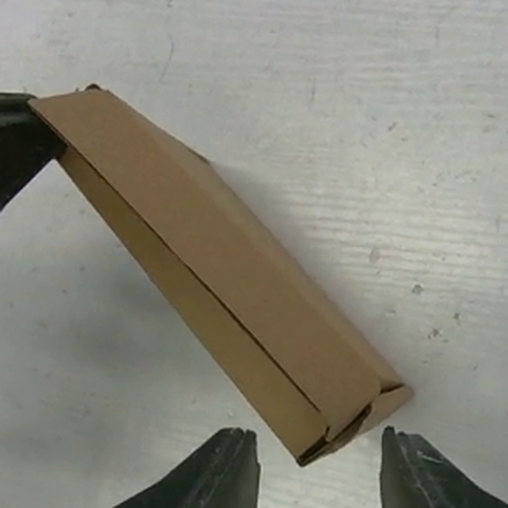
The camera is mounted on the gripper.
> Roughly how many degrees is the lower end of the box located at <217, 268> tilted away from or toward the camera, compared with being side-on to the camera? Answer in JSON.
{"direction": "toward", "degrees": 22}
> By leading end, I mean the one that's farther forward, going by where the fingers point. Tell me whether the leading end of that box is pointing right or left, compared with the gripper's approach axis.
left
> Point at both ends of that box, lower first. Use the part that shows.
<366, 437> and <53, 83>
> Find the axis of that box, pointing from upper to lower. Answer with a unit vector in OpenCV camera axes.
[0.63, 0.70, -0.32]
